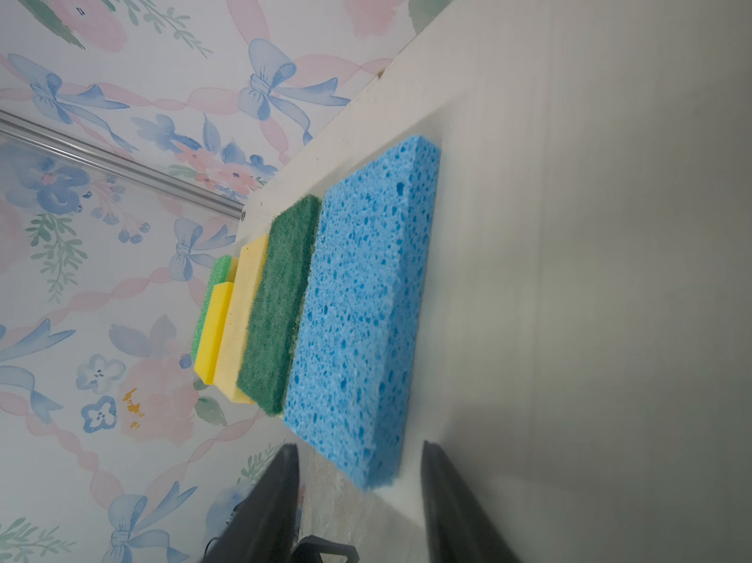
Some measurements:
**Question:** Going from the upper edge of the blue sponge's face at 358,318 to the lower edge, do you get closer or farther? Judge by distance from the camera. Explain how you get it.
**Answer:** Normal (right, down, forward): x=-0.77, y=-0.24, z=-0.59
Result: Closer.

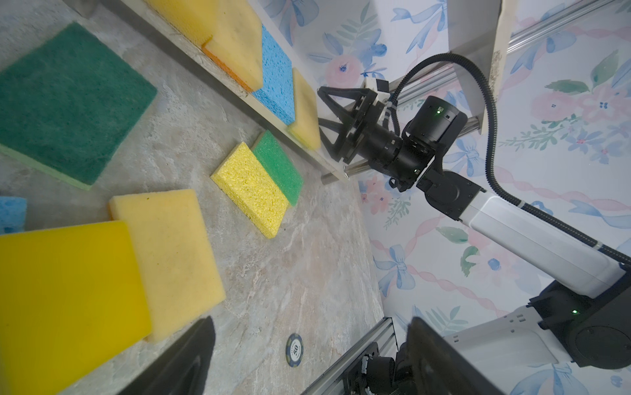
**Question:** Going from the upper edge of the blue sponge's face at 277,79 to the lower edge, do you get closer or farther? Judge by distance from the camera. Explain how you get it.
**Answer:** Normal (right, down, forward): x=0.85, y=-0.25, z=-0.46
Result: Closer.

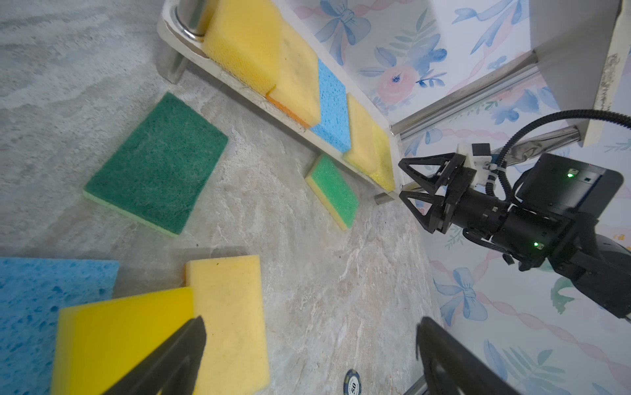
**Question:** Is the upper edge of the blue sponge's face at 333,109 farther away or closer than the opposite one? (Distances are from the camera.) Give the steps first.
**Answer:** Normal (right, down, forward): x=0.74, y=-0.29, z=-0.61
Result: Farther away.

